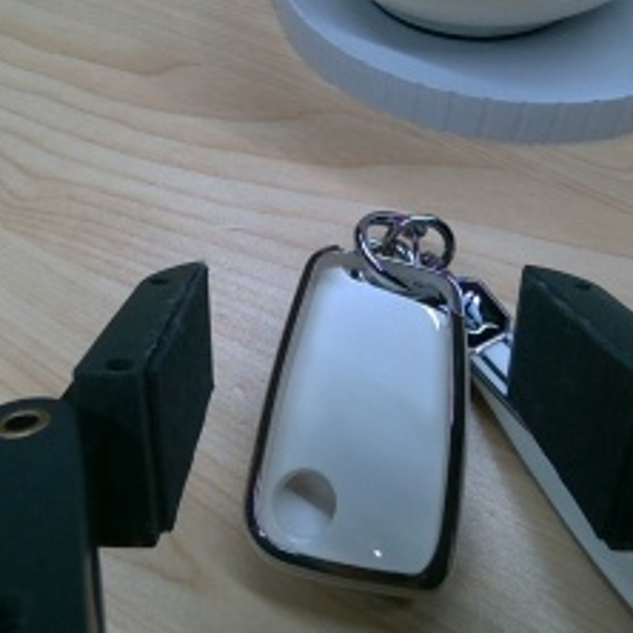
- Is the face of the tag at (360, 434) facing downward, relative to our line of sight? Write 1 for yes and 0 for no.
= 0
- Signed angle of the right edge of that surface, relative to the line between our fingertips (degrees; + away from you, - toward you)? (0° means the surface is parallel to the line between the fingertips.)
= -3
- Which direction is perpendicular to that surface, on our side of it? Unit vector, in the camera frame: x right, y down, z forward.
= (-0.03, -0.47, -0.88)
